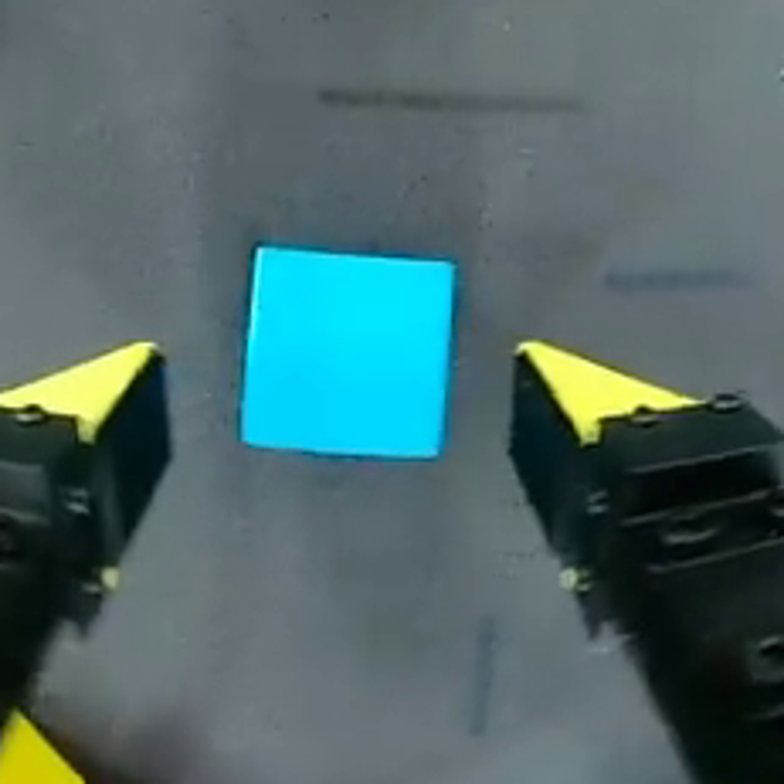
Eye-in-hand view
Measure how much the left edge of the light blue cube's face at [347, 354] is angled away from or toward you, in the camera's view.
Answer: 2° toward me
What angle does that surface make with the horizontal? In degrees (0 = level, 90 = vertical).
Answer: 1°
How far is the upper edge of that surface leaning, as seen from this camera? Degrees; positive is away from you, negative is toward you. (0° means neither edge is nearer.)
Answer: -7
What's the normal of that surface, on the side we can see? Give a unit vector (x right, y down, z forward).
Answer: [0.10, 0.17, -0.98]
